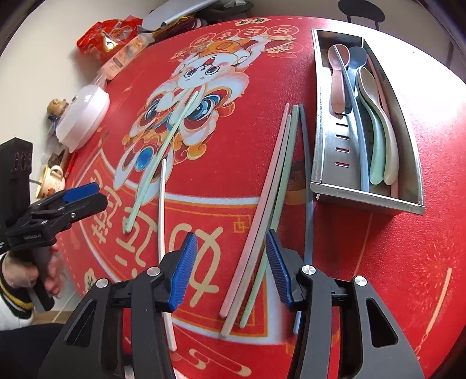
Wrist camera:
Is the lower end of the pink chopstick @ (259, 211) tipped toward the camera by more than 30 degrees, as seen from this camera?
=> no
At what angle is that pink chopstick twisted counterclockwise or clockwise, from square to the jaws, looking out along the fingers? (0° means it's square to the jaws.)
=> clockwise by 21 degrees
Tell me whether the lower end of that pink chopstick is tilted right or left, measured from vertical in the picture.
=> left
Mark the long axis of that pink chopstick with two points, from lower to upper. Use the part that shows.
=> (222, 317) and (287, 103)
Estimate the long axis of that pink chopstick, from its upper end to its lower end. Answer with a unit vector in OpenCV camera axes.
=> [-0.32, 0.92, -0.24]
